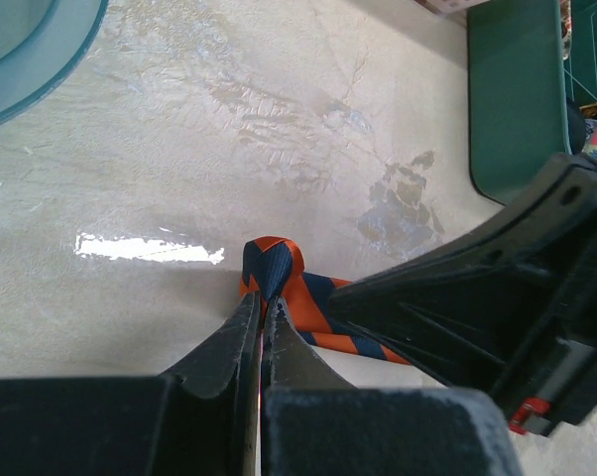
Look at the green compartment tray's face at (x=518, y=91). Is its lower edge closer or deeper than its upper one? Closer
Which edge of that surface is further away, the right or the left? The left edge
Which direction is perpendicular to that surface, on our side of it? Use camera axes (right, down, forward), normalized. (-0.88, -0.19, -0.44)
